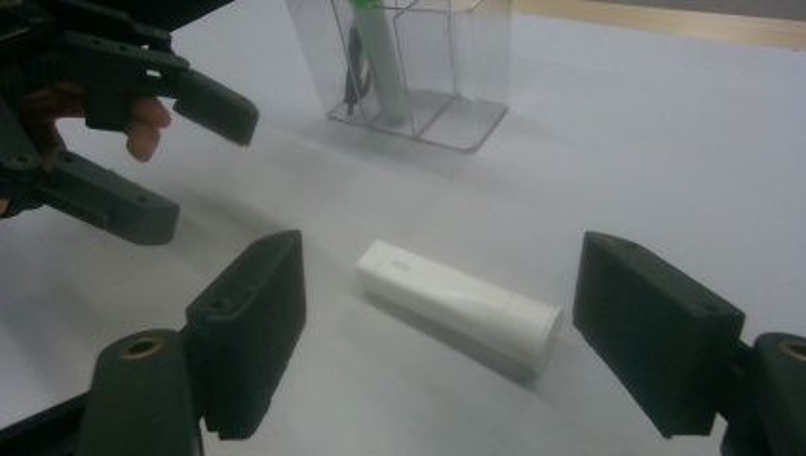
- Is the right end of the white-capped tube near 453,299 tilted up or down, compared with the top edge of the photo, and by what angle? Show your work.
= Ends: right 554,344; left 360,258
Result: down by 24 degrees
